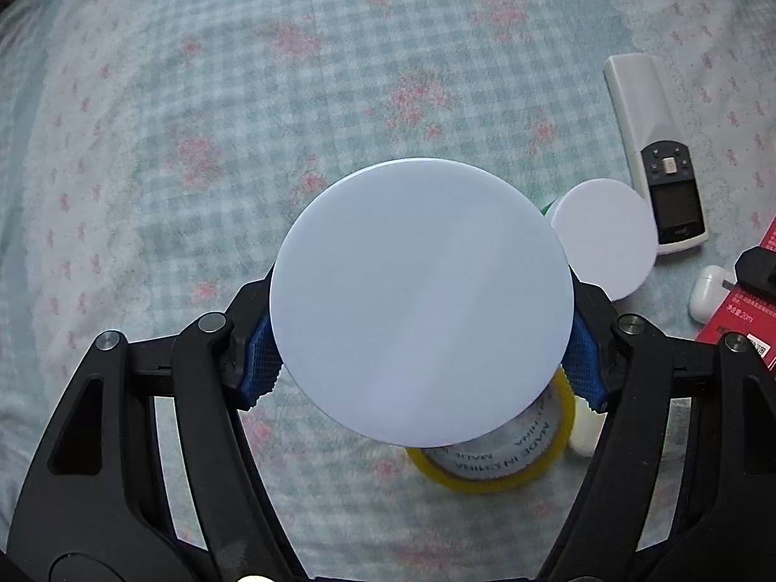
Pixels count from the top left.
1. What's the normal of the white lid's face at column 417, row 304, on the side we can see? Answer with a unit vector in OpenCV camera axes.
x=-0.05, y=0.05, z=-1.00
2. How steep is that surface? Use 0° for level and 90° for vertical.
2°
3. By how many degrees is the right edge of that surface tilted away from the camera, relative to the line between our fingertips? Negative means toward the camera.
1
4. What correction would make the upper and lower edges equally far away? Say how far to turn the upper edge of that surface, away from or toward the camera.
turn it 5° away from the camera
